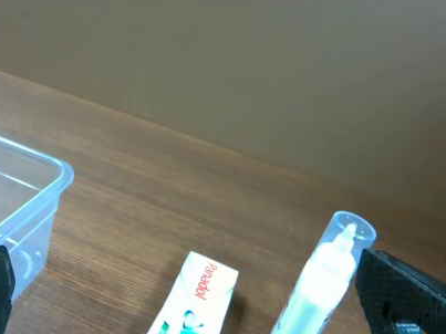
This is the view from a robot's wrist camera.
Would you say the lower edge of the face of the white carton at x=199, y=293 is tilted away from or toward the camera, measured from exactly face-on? toward
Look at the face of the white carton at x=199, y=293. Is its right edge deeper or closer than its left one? deeper
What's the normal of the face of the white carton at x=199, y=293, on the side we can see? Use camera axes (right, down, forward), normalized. (0.28, -0.86, -0.42)
